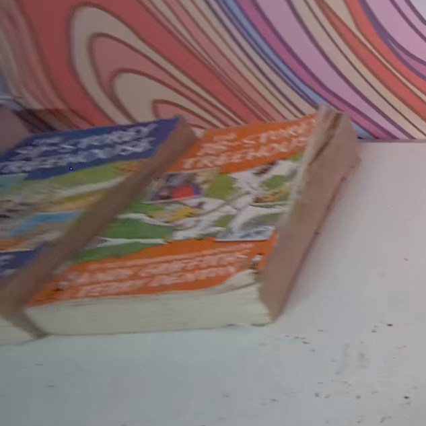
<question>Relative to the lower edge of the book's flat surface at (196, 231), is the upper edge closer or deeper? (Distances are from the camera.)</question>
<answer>Deeper.</answer>
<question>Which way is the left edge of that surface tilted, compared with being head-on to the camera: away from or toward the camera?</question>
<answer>Away.</answer>
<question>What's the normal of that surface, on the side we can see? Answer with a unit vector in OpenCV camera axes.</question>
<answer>(-0.45, -0.77, -0.46)</answer>
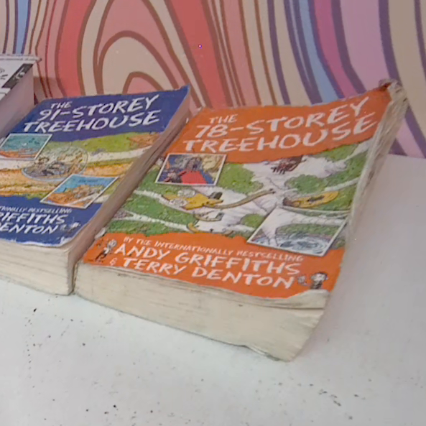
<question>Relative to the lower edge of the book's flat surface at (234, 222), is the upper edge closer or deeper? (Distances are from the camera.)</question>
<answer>Deeper.</answer>
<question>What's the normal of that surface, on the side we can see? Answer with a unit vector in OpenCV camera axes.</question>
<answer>(0.06, -0.86, -0.51)</answer>
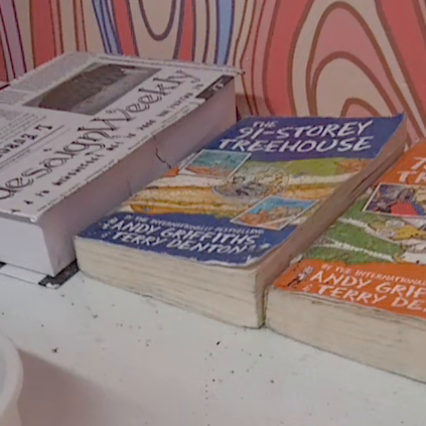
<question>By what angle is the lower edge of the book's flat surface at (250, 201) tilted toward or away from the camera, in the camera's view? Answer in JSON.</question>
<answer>{"direction": "toward", "degrees": 68}</answer>
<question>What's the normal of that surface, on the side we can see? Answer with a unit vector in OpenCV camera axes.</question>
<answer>(-0.16, -0.91, -0.37)</answer>
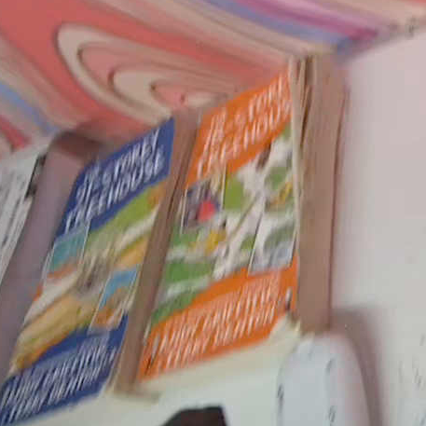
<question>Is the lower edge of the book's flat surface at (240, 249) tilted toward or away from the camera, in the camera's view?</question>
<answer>Toward.</answer>
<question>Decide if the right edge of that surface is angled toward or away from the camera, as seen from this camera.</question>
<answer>Toward.</answer>
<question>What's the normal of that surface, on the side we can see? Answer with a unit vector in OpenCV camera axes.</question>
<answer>(-0.74, -0.39, -0.54)</answer>
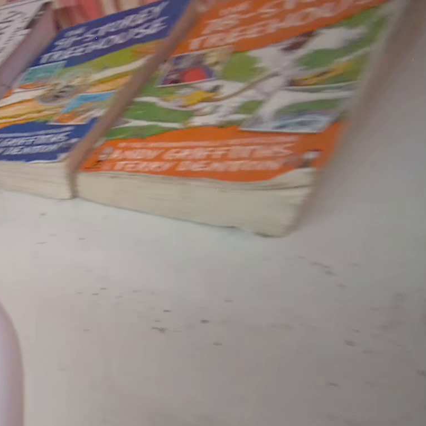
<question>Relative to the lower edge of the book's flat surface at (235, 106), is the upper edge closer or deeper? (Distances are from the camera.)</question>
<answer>Deeper.</answer>
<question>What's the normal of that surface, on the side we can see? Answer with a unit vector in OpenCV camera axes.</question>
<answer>(-0.03, -0.74, -0.68)</answer>
